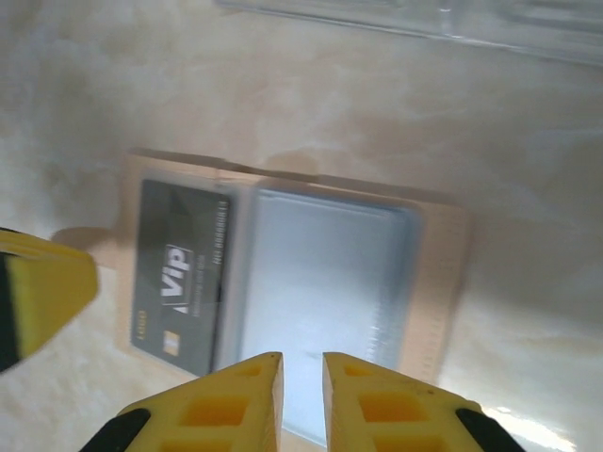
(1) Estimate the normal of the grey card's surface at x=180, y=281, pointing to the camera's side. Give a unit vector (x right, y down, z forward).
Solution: (-0.48, 0.05, -0.88)
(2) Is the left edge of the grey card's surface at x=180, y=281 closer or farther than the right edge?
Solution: Farther.
